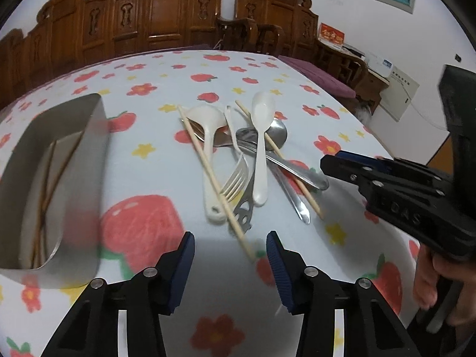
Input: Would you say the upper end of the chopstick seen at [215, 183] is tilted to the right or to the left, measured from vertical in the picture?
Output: Left.
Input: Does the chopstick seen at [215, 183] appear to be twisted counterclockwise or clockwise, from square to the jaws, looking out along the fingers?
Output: CCW.
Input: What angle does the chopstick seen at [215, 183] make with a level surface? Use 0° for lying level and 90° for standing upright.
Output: 5°.
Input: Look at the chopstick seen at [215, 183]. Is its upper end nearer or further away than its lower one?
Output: Further away.
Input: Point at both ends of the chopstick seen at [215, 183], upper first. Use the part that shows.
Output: [178, 105] and [253, 261]
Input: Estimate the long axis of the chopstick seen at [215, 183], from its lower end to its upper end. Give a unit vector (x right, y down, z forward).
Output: x=-0.43, y=-0.78, z=0.44
